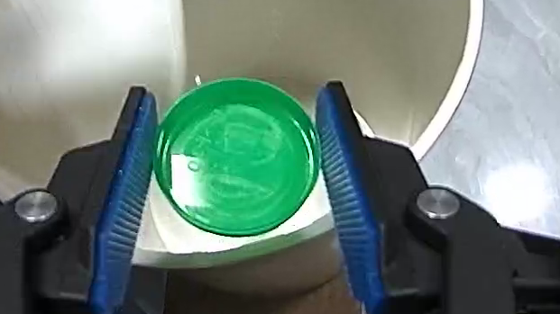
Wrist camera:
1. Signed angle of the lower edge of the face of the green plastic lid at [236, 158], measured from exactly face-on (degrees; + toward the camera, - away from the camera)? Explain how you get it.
Normal (right, down, forward): (0.02, -0.31, -0.95)
Result: 18
